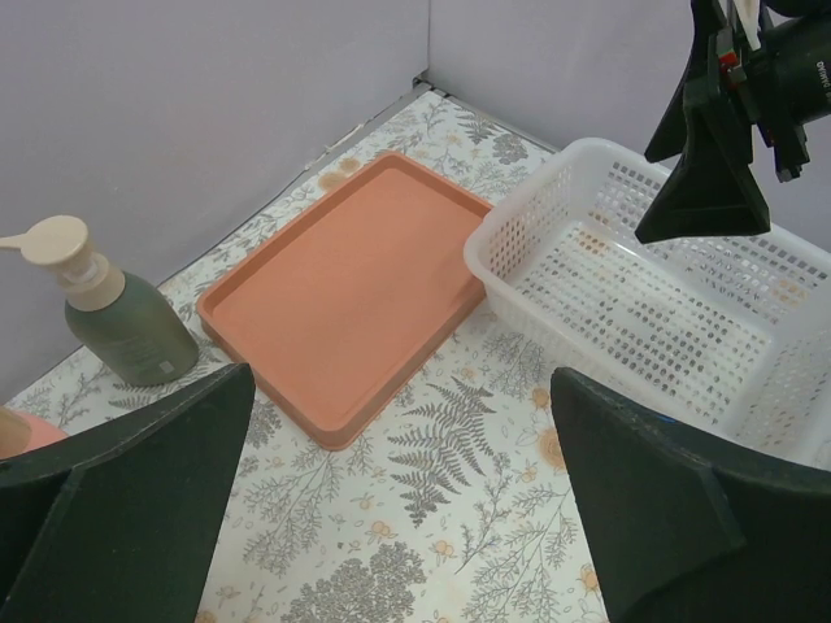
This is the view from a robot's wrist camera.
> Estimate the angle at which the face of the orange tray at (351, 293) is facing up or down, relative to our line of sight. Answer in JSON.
{"direction": "up", "degrees": 34}
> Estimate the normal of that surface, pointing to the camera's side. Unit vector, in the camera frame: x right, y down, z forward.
[0.03, -0.53, -0.85]
